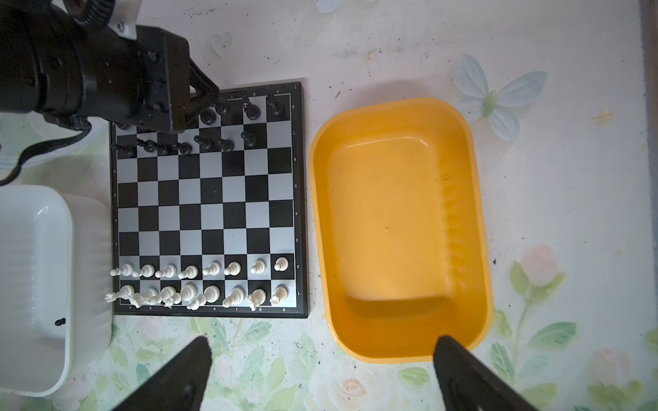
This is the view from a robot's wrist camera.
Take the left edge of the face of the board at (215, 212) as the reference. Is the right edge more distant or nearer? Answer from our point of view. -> Nearer.
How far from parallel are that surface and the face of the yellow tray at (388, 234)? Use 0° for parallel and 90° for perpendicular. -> 1°.
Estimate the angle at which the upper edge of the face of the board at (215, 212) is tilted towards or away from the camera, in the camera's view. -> Away by 2°.
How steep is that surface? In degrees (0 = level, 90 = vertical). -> 0°.
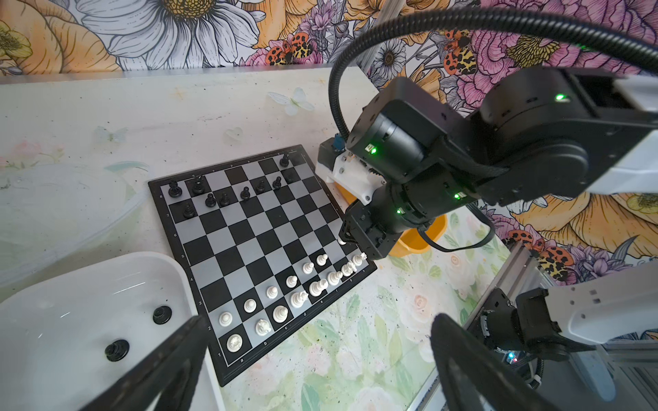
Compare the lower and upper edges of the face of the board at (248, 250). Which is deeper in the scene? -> Upper.
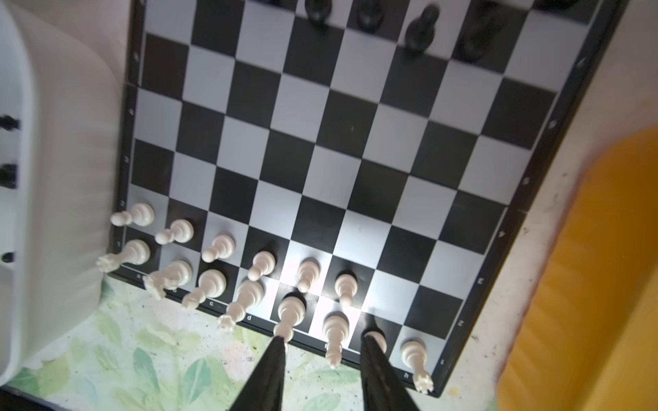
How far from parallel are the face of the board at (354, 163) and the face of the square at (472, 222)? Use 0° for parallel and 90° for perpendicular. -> 1°.
